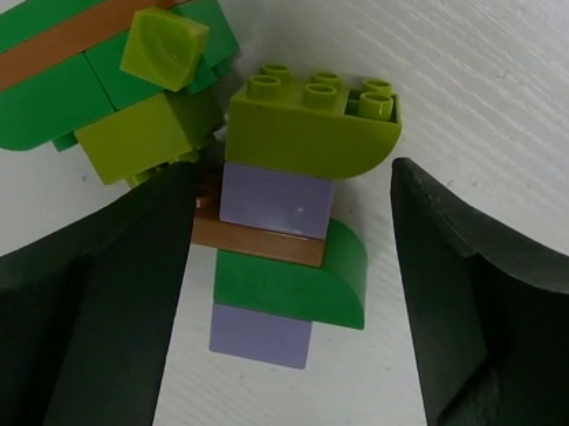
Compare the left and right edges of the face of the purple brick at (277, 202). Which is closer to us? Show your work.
Normal (right, down, forward): [-0.18, 0.46, -0.87]
Result: The right edge
